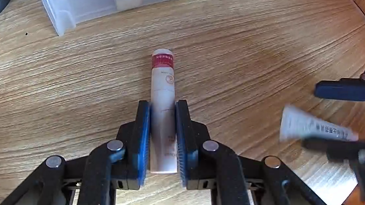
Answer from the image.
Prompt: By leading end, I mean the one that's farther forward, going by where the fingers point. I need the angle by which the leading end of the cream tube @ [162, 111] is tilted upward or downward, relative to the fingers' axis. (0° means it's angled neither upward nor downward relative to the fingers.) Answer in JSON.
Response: {"direction": "up", "degrees": 43}

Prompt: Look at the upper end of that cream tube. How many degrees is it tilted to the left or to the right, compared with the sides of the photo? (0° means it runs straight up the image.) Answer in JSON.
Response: {"direction": "left", "degrees": 1}

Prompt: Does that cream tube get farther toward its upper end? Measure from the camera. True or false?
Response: true

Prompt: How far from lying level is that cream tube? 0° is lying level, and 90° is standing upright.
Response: 4°

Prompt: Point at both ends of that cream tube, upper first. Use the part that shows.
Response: [162, 49] and [163, 173]

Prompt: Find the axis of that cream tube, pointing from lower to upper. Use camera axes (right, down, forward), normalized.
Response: x=-0.05, y=-0.95, z=0.32

